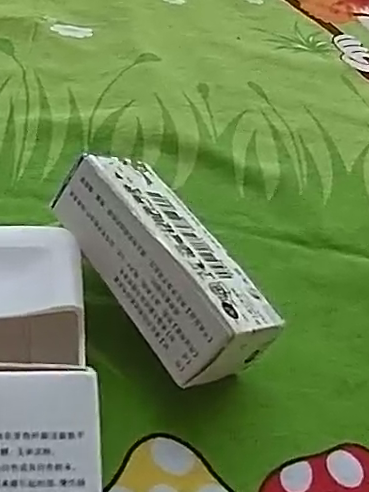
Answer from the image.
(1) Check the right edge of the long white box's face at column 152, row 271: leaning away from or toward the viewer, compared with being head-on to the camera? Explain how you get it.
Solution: Normal (right, down, forward): x=-0.55, y=-0.02, z=-0.84
Result: Toward the viewer
